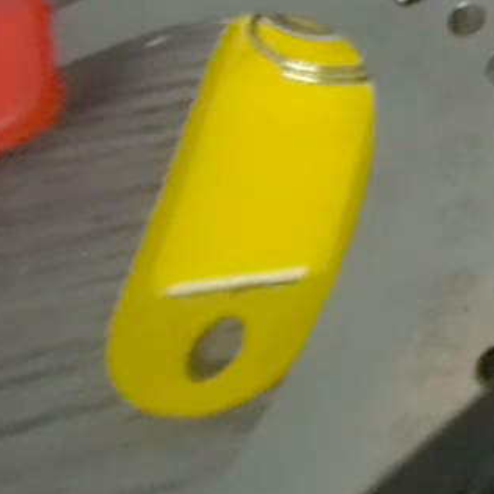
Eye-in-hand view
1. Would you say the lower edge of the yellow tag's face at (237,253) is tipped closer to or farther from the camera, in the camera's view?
Closer.
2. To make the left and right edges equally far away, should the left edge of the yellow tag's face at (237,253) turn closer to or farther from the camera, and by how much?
Turn it 29° closer to the camera.
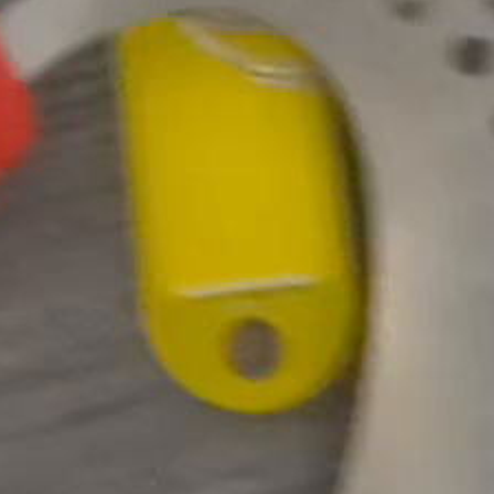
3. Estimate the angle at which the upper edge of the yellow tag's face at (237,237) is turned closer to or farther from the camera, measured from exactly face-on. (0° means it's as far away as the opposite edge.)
2° closer.
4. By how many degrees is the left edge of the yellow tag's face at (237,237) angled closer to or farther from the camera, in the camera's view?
1° closer.
